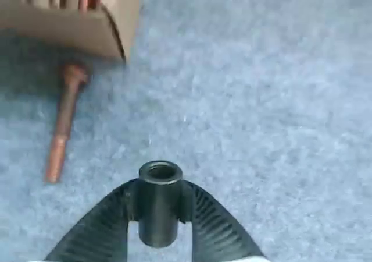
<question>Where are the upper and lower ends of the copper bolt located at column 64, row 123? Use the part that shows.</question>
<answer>column 76, row 65 and column 51, row 182</answer>
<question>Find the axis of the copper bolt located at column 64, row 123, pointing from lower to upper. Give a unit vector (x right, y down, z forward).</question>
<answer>x=0.24, y=-0.97, z=-0.05</answer>
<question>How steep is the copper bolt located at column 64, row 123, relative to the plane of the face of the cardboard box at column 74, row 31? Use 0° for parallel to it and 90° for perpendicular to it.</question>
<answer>80 degrees</answer>
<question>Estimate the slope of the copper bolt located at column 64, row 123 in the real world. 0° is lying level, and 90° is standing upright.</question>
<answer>2 degrees</answer>
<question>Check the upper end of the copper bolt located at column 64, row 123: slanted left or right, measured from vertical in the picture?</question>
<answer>right</answer>
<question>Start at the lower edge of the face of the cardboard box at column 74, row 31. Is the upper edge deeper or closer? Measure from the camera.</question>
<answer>closer</answer>
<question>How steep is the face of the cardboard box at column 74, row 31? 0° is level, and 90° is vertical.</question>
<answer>81 degrees</answer>
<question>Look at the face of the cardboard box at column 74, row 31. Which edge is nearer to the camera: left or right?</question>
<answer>right</answer>
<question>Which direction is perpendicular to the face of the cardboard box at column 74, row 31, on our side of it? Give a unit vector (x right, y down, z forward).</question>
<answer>x=-0.23, y=0.96, z=-0.13</answer>
